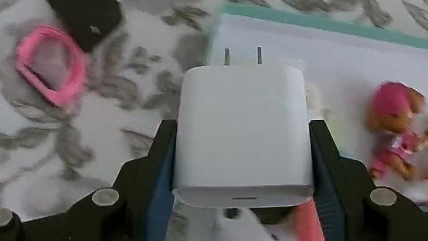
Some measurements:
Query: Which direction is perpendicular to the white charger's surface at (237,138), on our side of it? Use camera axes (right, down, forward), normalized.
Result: (-0.08, -0.41, -0.91)
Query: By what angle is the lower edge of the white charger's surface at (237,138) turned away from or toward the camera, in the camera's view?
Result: toward the camera by 21 degrees
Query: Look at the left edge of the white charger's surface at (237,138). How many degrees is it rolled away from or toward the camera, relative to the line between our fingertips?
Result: away from the camera by 2 degrees
